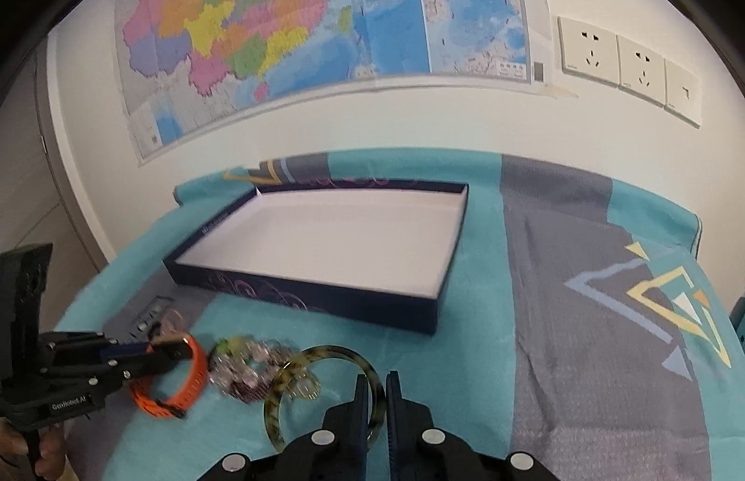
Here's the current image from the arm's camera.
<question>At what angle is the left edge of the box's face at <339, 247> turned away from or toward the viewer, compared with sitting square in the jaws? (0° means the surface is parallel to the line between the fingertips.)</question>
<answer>away by 8°</answer>
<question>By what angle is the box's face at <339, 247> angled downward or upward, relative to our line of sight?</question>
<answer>up by 57°</answer>
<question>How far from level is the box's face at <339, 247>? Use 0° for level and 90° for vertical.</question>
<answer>1°</answer>
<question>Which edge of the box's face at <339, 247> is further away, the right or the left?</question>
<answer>left</answer>
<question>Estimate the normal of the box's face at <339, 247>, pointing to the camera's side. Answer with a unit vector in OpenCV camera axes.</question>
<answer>[-0.13, -0.83, -0.54]</answer>
